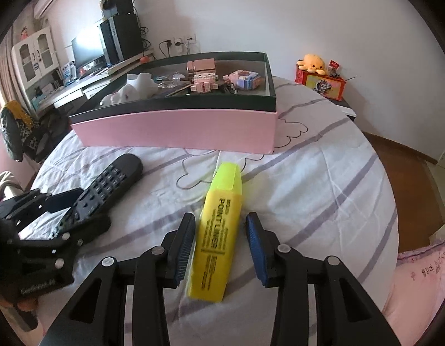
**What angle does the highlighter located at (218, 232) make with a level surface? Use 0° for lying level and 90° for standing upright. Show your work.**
Ends: upper (230, 162); lower (205, 302)
Axis, lower to upper (right, down, forward): x=0.15, y=-0.83, z=0.53
Up: x=-0.09, y=-0.65, z=-0.75
Result: 8°

